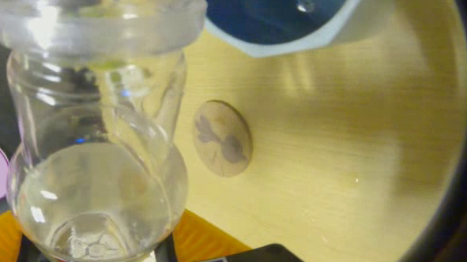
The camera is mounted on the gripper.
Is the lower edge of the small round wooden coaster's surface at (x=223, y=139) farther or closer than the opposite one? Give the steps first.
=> Normal (right, down, forward): [-0.69, 0.28, -0.66]
Result: farther
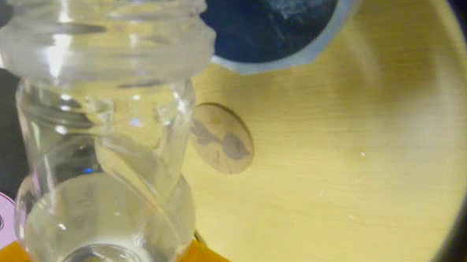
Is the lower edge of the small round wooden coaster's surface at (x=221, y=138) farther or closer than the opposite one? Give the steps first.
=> Normal (right, down, forward): [-0.57, 0.45, -0.69]
Result: farther
